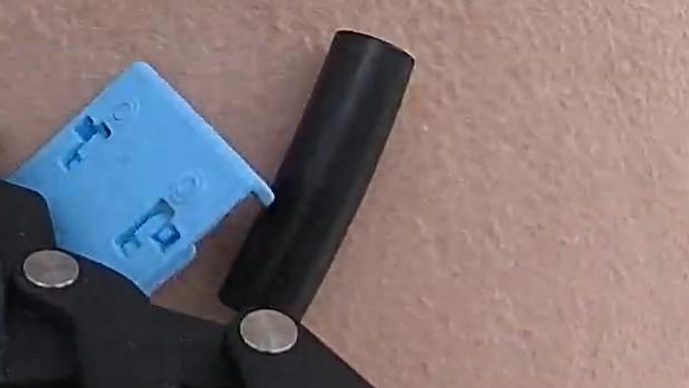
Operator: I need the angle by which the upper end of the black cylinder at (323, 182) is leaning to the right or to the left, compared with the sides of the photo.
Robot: 24 degrees right
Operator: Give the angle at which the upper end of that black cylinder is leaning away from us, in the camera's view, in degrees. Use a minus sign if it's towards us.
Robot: -4
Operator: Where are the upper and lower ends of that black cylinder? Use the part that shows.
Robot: (378, 38) and (254, 320)
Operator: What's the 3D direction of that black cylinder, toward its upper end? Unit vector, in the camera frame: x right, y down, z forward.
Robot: x=0.39, y=-0.92, z=-0.06
